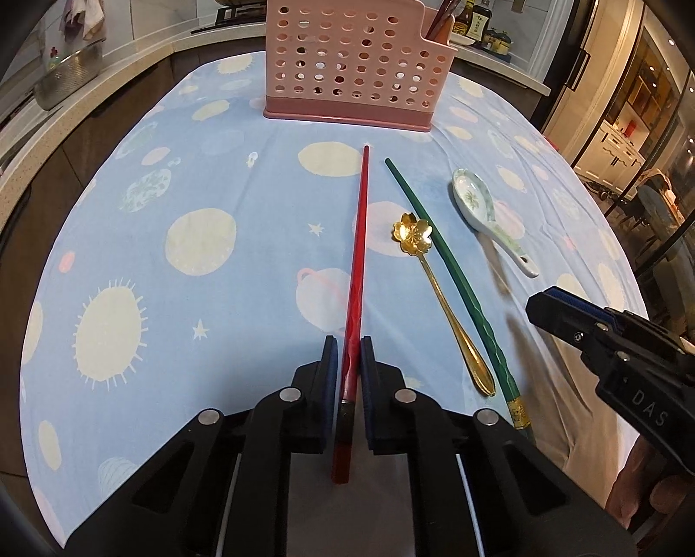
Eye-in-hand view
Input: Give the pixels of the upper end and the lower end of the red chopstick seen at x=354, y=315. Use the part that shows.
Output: x=366, y=145 and x=339, y=484
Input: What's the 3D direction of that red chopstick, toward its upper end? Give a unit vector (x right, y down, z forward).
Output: (0.08, -0.85, 0.52)
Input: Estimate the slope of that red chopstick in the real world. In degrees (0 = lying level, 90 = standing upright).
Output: 1°
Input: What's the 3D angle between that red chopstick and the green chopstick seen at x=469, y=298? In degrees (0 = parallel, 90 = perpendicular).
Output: 22°
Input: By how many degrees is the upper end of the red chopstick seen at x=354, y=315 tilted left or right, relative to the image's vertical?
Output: right by 4°
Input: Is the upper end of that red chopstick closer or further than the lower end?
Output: further
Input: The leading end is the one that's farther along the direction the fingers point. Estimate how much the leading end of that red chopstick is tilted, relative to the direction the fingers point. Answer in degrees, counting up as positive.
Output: 42
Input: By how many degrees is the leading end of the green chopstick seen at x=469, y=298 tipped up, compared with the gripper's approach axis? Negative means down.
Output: 45
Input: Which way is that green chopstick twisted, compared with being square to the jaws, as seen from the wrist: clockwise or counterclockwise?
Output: counterclockwise
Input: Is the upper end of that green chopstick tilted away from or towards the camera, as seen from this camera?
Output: away from the camera
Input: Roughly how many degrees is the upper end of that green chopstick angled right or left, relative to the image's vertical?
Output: left by 26°
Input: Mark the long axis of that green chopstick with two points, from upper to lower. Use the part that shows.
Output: x=386, y=159 and x=529, y=446
